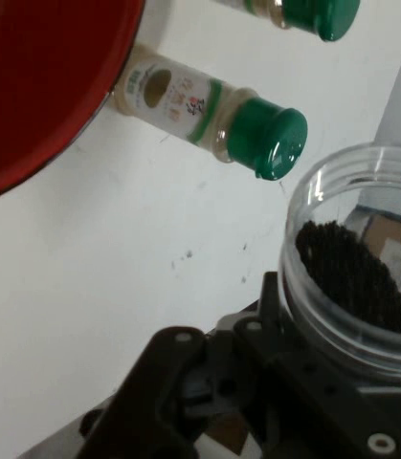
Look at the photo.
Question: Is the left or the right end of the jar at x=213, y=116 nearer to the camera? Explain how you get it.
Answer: Ends: right x=300, y=153; left x=119, y=75
Axis, left to right (right, down, forward): x=0.79, y=0.42, z=-0.45
Result: the right end

